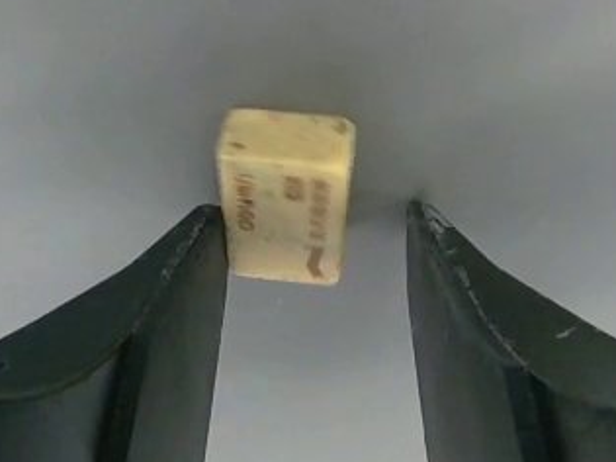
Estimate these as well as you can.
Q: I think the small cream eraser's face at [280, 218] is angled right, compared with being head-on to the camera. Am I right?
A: no
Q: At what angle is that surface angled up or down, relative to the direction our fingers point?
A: up by 9°
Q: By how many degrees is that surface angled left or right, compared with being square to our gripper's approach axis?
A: left by 7°
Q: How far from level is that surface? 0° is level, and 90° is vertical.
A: 3°
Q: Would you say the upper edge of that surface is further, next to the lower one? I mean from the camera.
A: no
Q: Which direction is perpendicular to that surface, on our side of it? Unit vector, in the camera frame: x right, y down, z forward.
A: (-0.13, 0.74, -0.66)
